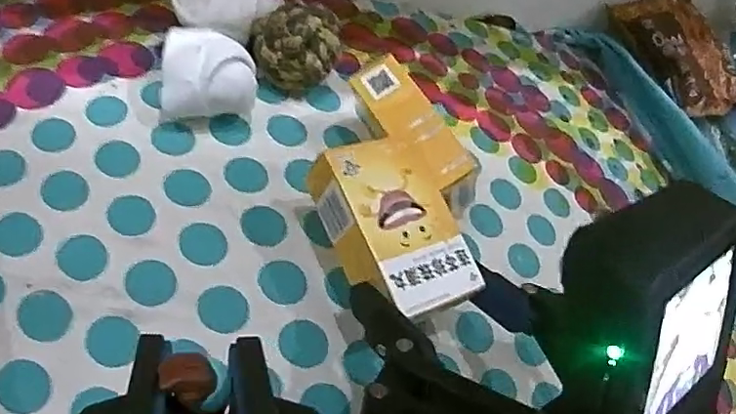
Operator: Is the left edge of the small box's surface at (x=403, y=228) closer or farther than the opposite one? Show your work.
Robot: Normal (right, down, forward): [0.40, -0.48, -0.78]
Result: closer
